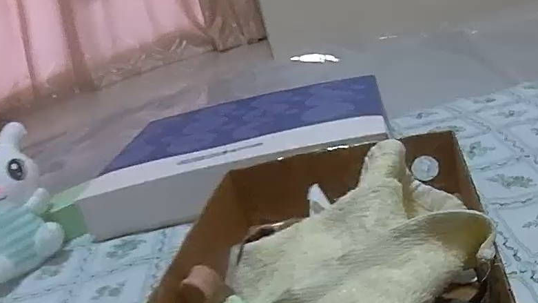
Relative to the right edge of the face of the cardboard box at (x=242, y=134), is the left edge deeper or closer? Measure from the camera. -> deeper
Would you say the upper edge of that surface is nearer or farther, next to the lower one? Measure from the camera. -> farther
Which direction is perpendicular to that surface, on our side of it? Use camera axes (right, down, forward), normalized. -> (-0.25, -0.91, -0.33)
